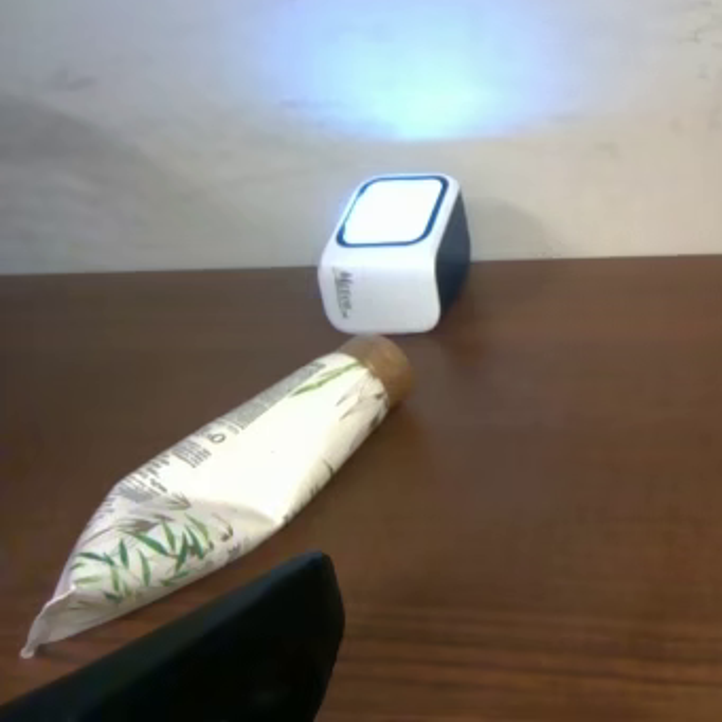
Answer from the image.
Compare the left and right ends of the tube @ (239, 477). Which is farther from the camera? Right
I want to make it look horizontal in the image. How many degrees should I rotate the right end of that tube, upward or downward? Turn it down by 38°
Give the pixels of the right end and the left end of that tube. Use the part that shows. (401, 352) and (14, 649)
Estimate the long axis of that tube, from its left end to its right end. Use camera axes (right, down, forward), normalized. [0.64, -0.51, 0.57]
